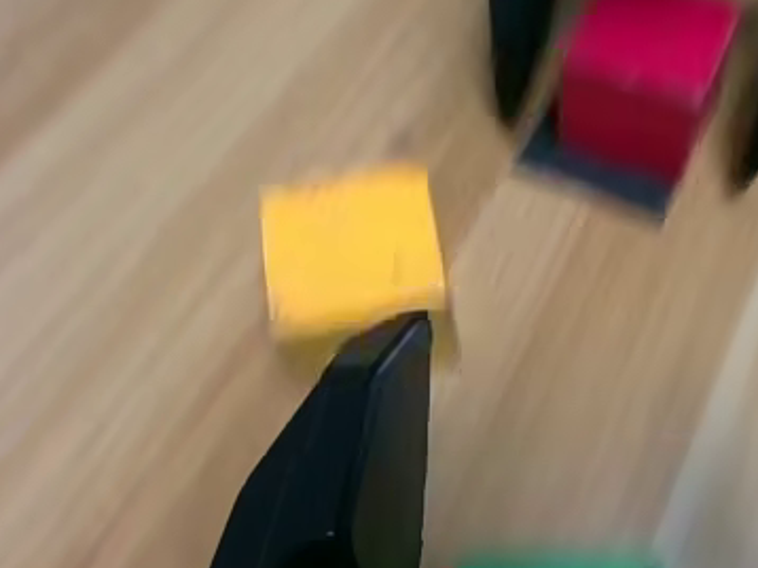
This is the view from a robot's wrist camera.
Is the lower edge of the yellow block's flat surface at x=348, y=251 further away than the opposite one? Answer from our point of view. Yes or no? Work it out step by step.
Normal (right, down, forward): [-0.13, -0.46, -0.88]
Result: No.

